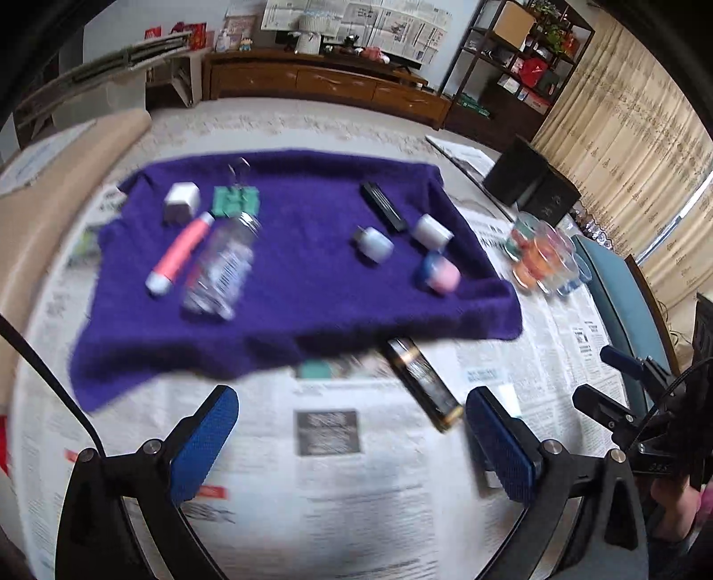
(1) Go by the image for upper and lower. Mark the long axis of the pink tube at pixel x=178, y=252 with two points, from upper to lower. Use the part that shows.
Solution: x=209, y=214 and x=151, y=293
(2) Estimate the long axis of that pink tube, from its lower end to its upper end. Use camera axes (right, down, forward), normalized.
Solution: [0.18, -0.76, 0.63]
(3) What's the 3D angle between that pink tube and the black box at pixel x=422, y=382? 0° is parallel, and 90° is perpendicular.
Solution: 47°
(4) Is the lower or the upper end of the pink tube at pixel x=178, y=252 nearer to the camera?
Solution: the lower end
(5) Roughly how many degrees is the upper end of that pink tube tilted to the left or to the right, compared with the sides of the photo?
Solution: to the right by 36°
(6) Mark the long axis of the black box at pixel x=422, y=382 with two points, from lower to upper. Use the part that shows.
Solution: x=453, y=426 and x=391, y=338
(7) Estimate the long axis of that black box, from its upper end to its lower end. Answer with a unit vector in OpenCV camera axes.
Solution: [0.56, 0.76, -0.33]
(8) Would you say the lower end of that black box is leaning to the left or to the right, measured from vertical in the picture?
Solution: to the right
